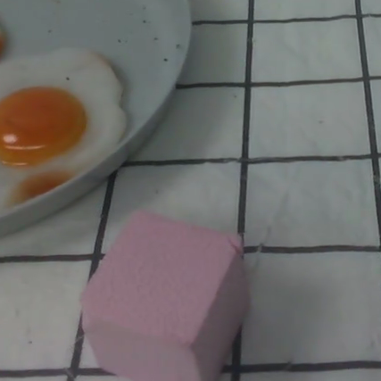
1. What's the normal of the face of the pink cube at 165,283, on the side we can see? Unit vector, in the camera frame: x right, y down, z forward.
x=-0.12, y=-0.58, z=-0.81
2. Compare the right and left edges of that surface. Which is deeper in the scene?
the left edge
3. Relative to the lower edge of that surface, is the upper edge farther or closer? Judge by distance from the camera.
farther
